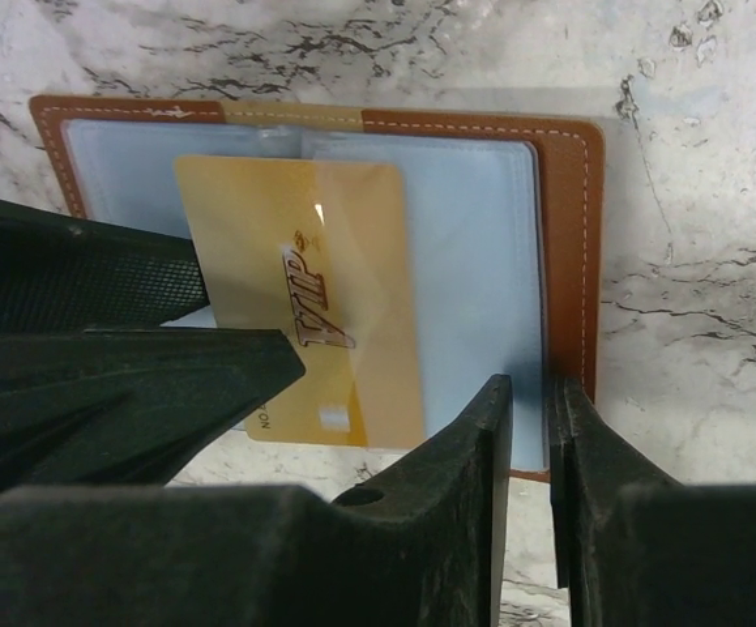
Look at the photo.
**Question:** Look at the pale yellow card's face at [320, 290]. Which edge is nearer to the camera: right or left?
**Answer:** right

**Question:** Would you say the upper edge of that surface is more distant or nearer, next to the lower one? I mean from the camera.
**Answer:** nearer

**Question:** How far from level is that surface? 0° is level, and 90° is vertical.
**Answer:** 10 degrees

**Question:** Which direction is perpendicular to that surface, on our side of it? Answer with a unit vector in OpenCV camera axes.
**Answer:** x=-0.29, y=0.45, z=-0.84

